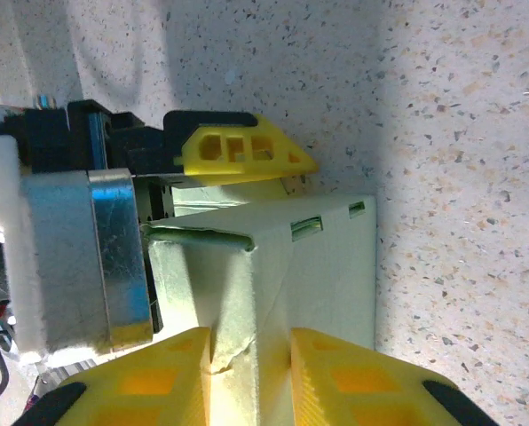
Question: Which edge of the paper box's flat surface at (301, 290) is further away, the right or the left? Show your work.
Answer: Normal (right, down, forward): [0.83, 0.04, -0.55]
Result: Right.

